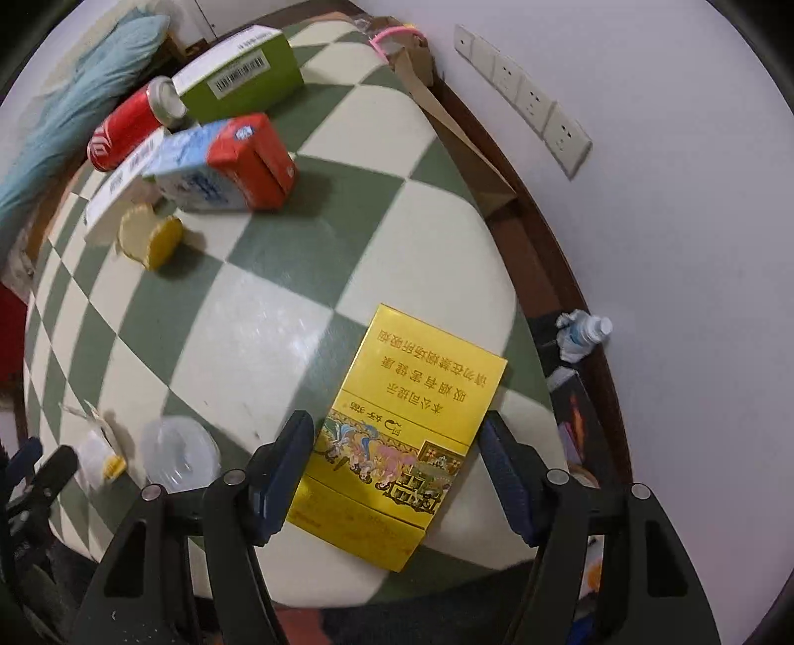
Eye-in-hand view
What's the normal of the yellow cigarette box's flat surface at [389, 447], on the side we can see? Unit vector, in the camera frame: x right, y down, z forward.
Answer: x=-0.08, y=-0.22, z=-0.97
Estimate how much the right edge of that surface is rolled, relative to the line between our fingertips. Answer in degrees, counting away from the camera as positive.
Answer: -5
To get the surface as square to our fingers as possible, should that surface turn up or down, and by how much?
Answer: Turn it down by 25 deg
